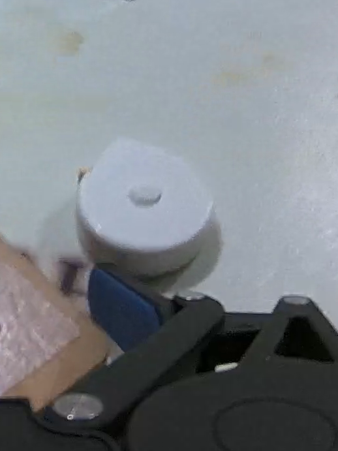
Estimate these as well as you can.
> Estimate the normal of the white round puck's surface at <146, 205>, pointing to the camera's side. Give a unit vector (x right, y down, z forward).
[0.13, -0.64, -0.76]
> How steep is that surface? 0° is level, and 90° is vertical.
1 degree
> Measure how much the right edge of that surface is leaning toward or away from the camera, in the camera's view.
away by 7 degrees
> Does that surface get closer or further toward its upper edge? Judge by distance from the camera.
further
